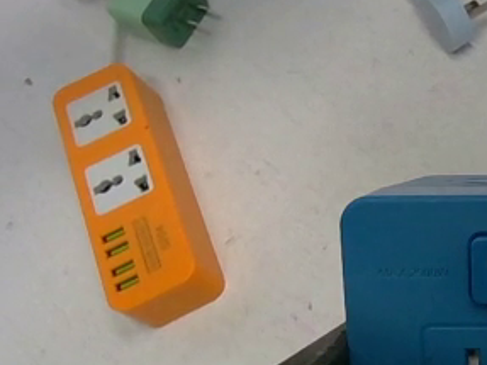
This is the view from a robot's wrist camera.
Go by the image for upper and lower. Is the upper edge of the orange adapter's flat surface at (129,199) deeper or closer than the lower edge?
Deeper
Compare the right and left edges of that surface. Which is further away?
Left
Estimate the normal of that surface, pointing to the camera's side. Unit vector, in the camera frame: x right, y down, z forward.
x=-0.44, y=-0.45, z=-0.78
